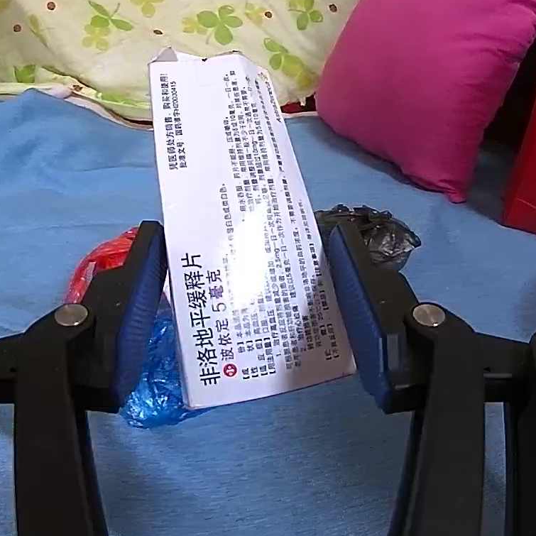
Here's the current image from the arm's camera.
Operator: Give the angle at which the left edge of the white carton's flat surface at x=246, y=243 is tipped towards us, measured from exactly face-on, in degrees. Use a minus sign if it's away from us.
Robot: 12
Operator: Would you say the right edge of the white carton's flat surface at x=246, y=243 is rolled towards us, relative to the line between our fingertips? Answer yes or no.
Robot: No.
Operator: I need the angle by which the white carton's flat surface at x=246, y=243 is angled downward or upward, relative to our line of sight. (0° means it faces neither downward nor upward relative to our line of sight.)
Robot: Upward by 16 degrees.
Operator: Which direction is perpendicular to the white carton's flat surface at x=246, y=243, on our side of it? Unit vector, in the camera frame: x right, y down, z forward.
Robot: (0.25, -0.21, -0.95)
